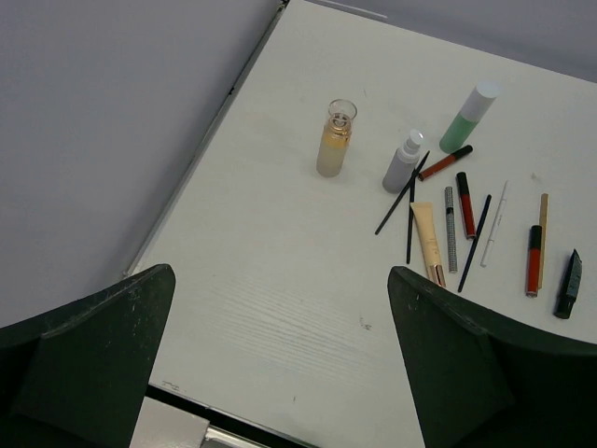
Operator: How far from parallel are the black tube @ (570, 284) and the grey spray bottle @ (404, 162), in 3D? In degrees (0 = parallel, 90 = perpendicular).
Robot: 85 degrees
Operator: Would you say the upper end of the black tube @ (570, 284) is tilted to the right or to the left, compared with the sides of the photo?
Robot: Right
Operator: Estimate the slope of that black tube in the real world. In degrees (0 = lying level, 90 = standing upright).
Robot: 1 degree
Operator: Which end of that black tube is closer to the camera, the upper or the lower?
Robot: Lower
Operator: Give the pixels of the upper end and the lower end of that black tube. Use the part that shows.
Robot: (579, 250) and (561, 318)
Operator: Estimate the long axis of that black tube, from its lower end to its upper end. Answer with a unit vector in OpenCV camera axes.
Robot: [0.51, -0.77, 0.39]
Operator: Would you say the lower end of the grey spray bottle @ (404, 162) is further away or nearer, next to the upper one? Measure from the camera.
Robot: Further away
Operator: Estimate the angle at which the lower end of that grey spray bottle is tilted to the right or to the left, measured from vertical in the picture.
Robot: Left by 27 degrees
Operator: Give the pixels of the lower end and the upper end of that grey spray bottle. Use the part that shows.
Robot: (389, 192) and (419, 131)
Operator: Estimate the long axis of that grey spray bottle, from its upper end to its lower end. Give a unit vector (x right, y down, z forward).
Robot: [-0.08, 0.51, 0.86]
